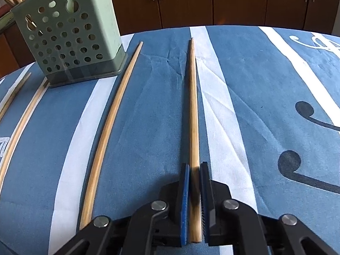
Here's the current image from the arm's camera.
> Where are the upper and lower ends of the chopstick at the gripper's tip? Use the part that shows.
x=192, y=38 and x=196, y=242
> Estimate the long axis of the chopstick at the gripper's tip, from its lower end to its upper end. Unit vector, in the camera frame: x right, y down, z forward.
x=0.07, y=-0.76, z=0.64
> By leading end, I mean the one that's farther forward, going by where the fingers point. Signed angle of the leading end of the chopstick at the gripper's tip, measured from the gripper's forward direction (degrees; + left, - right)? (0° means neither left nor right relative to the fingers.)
1
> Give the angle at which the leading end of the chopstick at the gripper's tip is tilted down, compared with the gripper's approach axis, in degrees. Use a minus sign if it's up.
-33
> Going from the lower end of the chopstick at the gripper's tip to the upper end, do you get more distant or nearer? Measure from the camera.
More distant
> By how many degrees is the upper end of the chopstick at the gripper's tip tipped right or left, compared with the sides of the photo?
Left by 1 deg
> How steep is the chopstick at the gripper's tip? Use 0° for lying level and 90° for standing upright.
2 deg
